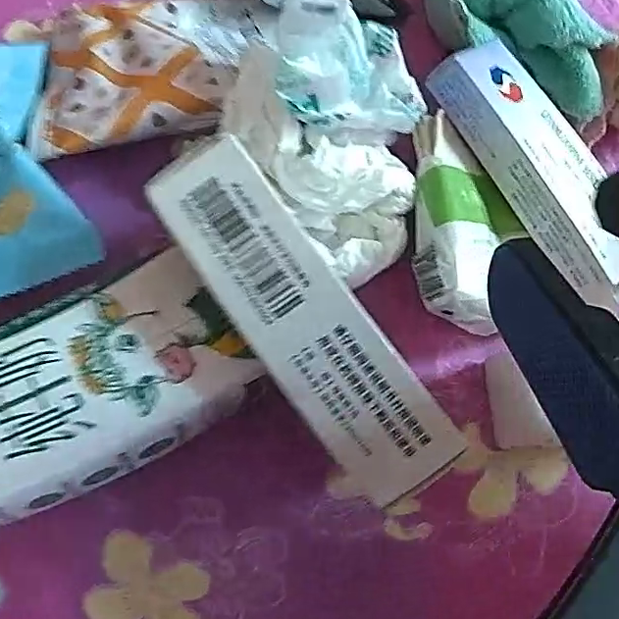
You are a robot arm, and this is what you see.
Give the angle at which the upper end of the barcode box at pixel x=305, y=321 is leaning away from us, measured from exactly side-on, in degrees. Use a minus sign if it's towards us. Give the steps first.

Ends: upper x=188, y=149; lower x=425, y=486
Axis, lower to upper (right, down, forward): x=-0.57, y=-0.82, z=-0.01
Result: -2

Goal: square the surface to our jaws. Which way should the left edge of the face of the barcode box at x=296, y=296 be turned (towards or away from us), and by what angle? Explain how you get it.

Normal (right, down, forward): x=0.03, y=0.00, z=-1.00
Line between the fingertips: x=0.99, y=-0.03, z=0.14
Result: Turn it 6° towards us

